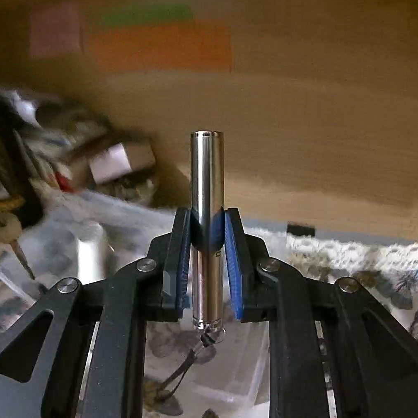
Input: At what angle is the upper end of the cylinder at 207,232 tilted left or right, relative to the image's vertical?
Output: left by 1 degree
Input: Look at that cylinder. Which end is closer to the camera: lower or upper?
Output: upper
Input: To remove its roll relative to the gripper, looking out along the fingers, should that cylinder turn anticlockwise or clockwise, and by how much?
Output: turn it clockwise by 1 degree
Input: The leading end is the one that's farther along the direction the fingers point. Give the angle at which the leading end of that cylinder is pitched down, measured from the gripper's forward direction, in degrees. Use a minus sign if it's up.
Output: -69
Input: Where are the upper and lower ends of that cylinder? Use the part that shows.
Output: 206,131 and 208,333
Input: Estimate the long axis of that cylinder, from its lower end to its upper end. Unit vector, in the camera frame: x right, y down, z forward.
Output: [-0.01, -0.99, -0.10]
